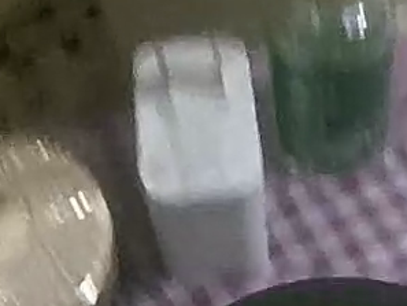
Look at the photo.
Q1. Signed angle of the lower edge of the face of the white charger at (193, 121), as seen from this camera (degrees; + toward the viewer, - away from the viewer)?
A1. 35

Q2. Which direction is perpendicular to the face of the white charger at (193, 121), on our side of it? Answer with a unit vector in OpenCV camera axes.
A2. [-0.08, -0.54, -0.84]

